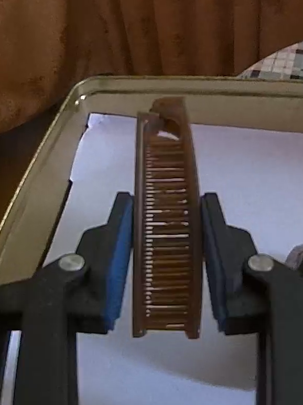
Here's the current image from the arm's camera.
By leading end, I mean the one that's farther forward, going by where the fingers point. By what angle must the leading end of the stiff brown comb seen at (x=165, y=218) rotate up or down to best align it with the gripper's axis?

Turn it down by 38 degrees

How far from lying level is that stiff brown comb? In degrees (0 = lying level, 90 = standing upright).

9 degrees

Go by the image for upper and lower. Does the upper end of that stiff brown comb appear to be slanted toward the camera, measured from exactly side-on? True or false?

False

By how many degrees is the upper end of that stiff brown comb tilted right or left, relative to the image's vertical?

Left by 1 degree

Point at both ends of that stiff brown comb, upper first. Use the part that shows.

(x=163, y=97) and (x=168, y=338)

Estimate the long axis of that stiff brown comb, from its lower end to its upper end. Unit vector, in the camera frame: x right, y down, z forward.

[0.00, -0.92, 0.38]

